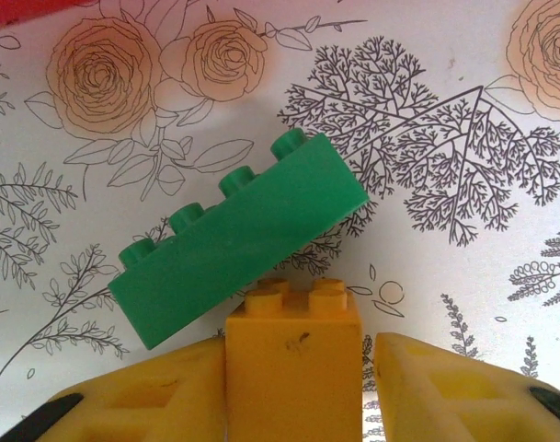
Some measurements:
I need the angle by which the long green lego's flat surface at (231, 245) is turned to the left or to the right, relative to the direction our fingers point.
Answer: 4° left.
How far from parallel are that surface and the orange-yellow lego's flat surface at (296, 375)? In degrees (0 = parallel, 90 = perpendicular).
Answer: 0°.
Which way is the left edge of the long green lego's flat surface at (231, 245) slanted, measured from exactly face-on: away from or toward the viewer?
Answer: Away.
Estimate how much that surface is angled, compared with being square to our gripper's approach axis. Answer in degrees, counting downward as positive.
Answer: -24
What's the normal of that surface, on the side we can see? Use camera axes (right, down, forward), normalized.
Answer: (-0.12, 0.03, -0.99)
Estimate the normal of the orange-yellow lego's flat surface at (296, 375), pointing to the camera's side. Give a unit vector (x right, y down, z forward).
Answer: (-0.13, 0.03, -0.99)
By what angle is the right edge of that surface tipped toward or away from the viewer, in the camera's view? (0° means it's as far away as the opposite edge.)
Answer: 5° toward.
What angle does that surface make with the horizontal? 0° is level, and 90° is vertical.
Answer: 1°.
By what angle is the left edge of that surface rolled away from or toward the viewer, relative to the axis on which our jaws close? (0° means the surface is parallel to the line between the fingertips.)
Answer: 4° away.
